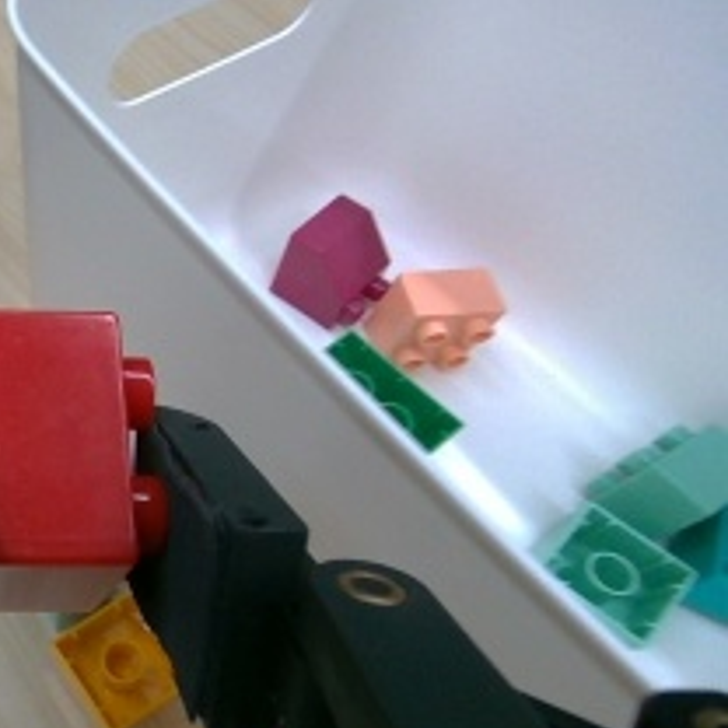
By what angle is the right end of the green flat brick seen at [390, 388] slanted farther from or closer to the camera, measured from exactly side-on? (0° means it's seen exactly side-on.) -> 2 degrees closer to the camera
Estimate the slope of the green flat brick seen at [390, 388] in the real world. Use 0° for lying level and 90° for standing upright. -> 7 degrees
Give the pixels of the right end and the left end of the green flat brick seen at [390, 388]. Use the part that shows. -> [446, 441] and [337, 338]
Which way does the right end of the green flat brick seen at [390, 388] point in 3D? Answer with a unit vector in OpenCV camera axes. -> (0.69, 0.72, -0.07)
